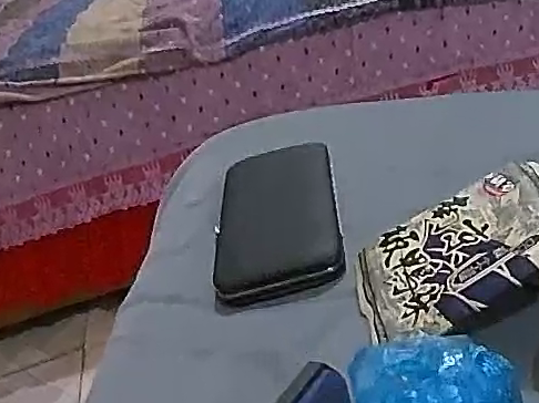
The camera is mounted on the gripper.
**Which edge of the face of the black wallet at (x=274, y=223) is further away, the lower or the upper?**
the upper edge

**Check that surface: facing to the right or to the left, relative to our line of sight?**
to the left

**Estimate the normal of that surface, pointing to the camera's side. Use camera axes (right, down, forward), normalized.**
[-0.27, -0.83, -0.49]

